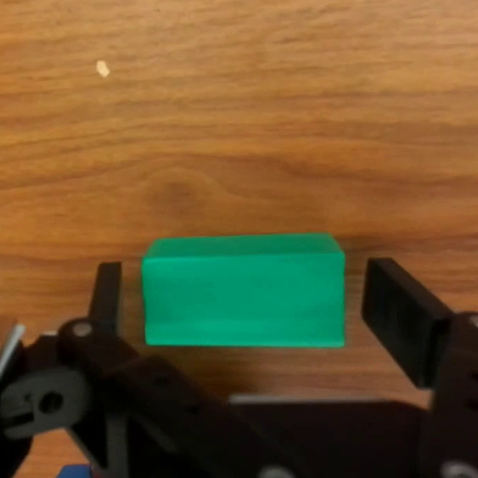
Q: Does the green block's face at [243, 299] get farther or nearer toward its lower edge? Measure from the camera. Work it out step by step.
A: Normal (right, down, forward): [-0.03, 0.15, -0.99]
Result: farther
